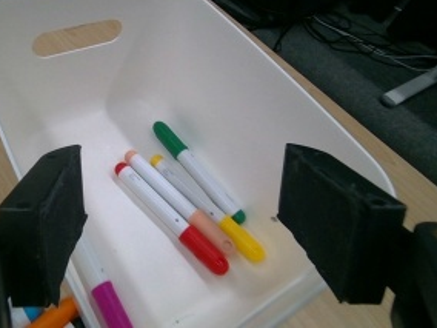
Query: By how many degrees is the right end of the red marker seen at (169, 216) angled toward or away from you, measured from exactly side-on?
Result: Toward by 15°
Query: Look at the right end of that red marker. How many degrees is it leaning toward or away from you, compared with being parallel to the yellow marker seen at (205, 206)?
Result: Toward by 1°
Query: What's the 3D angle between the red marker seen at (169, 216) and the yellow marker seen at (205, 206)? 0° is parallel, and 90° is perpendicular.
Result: 2°
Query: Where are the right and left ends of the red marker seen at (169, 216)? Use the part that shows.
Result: (226, 272) and (116, 165)
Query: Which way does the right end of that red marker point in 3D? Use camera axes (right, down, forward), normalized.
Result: [0.75, 0.62, -0.24]
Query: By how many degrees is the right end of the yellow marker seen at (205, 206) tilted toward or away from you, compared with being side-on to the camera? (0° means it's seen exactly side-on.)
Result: Toward by 10°
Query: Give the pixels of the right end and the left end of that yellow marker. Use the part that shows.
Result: (264, 256) and (151, 159)
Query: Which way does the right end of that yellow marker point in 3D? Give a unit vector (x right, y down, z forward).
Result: [0.76, 0.61, -0.22]
